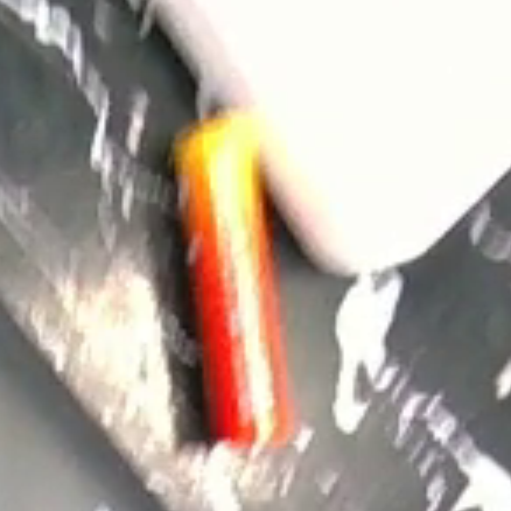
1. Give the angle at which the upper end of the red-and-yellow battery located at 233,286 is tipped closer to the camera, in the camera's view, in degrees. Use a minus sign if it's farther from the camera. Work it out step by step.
Ends: upper 211,116; lower 253,446
Axis, lower to upper (right, down, forward): (-0.15, -0.99, 0.06)
Result: -2
